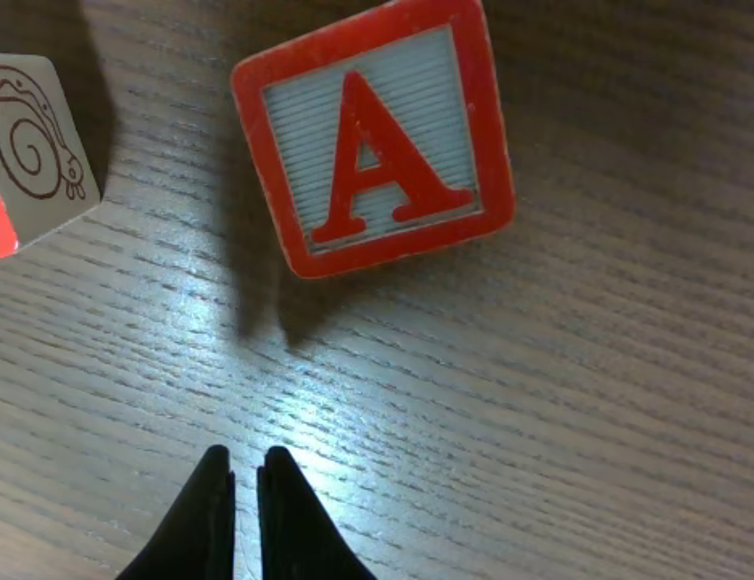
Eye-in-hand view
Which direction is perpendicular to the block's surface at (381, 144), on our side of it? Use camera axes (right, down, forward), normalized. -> (0.05, 0.37, -0.93)
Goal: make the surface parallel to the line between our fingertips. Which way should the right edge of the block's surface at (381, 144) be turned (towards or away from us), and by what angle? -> turn it 10° away from us
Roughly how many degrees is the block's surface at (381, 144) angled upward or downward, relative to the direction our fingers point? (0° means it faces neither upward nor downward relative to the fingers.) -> 4° up
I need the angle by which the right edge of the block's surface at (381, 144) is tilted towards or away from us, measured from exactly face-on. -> 4° away
